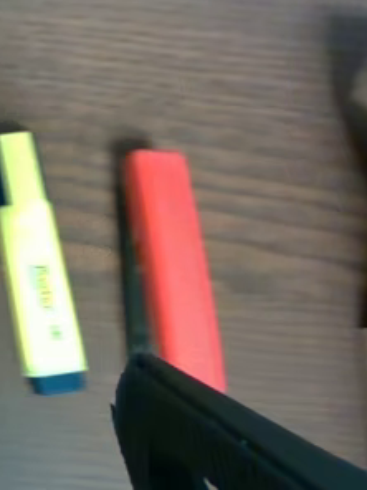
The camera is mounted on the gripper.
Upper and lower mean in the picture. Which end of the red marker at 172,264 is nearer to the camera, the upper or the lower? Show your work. Ends: upper 150,148; lower 195,390
Axis, lower to upper (right, down, forward): x=-0.15, y=-0.96, z=0.25
Result: The lower end.
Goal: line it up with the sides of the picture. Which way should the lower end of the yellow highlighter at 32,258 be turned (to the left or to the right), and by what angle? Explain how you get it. Ends: lower 58,393; upper 7,132
Result: Turn it to the left by 11°.
